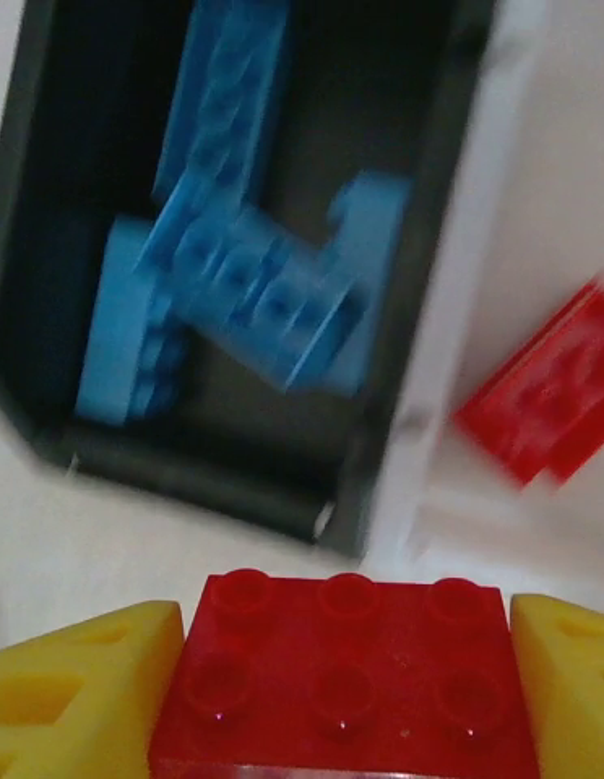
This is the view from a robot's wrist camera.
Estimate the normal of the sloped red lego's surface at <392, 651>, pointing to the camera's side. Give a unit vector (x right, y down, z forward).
x=-0.09, y=-0.81, z=-0.59
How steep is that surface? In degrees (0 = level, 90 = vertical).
57 degrees.
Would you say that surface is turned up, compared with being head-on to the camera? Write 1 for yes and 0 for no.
1
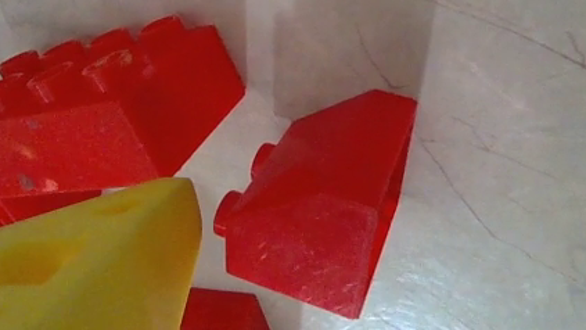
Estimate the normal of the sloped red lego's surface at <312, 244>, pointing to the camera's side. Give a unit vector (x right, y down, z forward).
x=-0.40, y=0.57, z=-0.71
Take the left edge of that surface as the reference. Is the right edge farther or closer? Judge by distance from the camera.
Closer.
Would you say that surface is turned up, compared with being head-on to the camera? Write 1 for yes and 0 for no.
0
